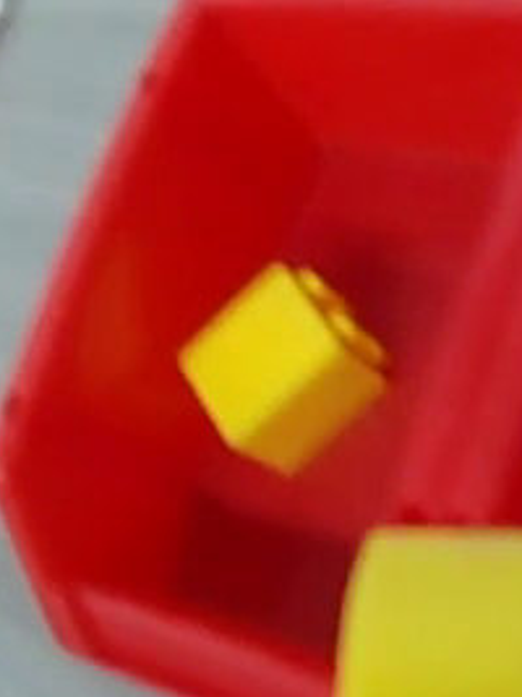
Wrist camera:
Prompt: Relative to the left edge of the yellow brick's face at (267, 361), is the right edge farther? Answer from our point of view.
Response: No.

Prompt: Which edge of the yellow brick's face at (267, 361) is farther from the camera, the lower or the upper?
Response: Upper.

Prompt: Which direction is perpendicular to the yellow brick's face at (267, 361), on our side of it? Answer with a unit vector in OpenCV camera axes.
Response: [-0.48, -0.30, -0.82]

